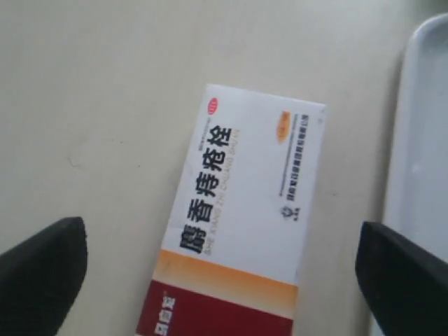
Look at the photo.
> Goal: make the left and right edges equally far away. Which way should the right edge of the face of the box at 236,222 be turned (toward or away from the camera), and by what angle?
turn it 3° away from the camera
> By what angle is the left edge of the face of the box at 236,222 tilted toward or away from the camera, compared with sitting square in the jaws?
5° away
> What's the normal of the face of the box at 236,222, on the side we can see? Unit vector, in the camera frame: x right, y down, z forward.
(-0.09, -0.22, -0.97)
